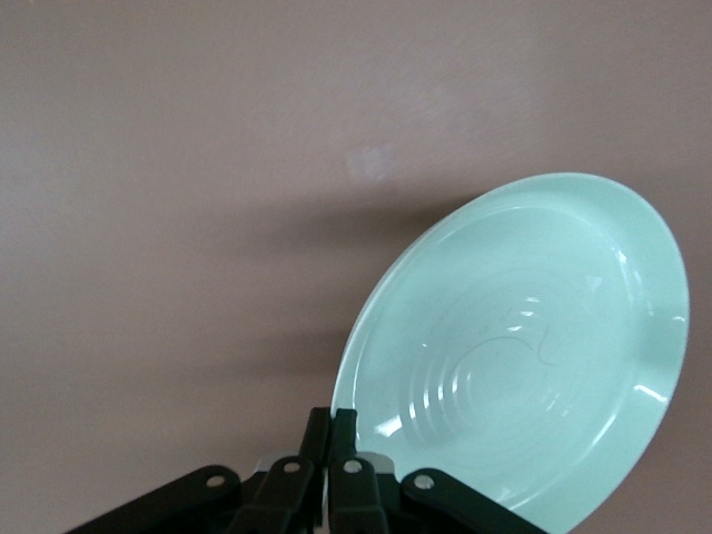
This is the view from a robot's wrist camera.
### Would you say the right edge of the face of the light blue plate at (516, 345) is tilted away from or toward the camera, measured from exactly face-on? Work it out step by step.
Normal (right, down, forward): (0.27, 0.31, -0.91)
Result: Away.

